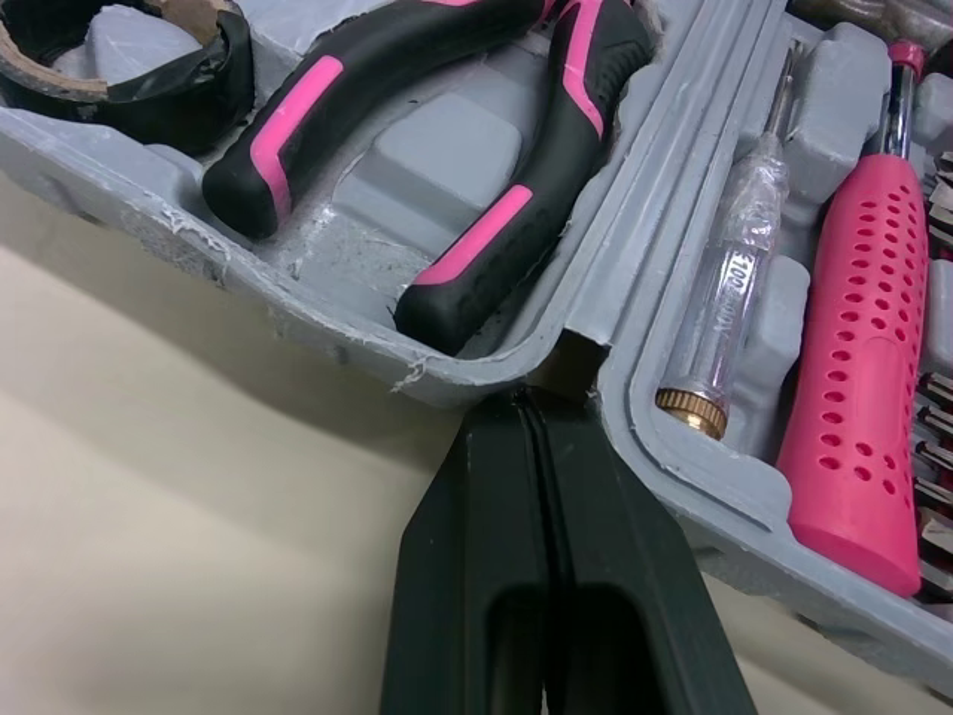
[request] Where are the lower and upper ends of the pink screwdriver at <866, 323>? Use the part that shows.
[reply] <835, 580> and <900, 42>
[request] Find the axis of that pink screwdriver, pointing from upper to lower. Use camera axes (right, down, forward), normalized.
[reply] [-0.42, 0.76, -0.50]
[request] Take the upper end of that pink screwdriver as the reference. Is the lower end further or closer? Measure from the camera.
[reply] closer
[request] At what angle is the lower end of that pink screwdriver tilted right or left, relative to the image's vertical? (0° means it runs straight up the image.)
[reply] 7° left
